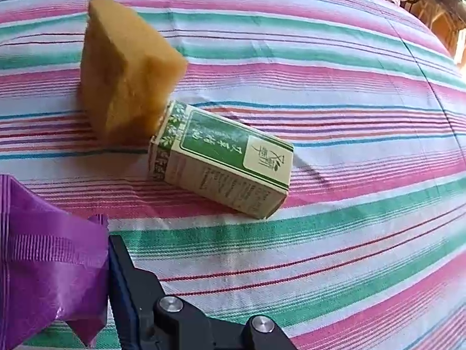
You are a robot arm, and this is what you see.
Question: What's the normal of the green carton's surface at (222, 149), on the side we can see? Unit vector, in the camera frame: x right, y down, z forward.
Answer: (0.30, -0.48, -0.83)

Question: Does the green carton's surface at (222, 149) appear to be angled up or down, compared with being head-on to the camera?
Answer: up

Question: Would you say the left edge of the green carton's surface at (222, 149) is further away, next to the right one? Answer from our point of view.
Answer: nope

